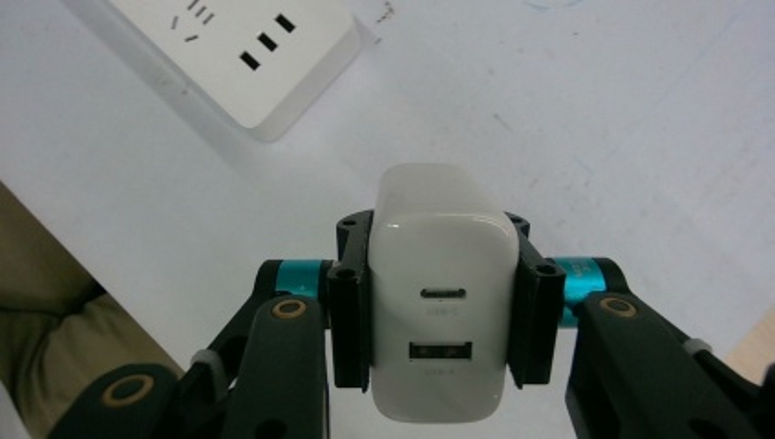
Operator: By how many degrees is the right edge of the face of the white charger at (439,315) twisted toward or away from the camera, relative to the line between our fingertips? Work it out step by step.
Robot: Normal (right, down, forward): x=0.00, y=0.30, z=-0.95
Line between the fingertips: x=1.00, y=0.01, z=0.01
Result: 0 degrees.
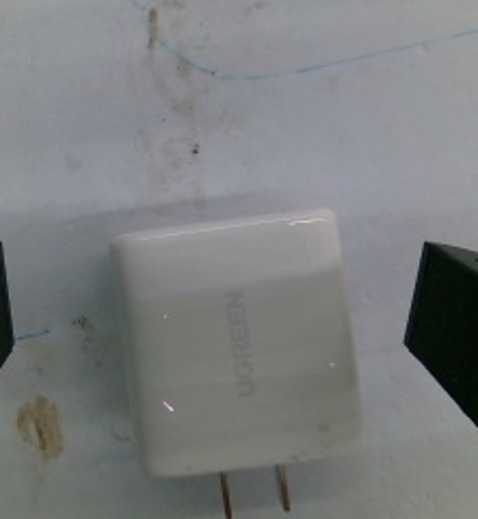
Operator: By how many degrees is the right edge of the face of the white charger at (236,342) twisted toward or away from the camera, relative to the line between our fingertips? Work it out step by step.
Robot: Normal (right, down, forward): x=0.11, y=0.00, z=-0.99
Line between the fingertips: x=0.99, y=0.00, z=0.15
Result: 3 degrees toward.
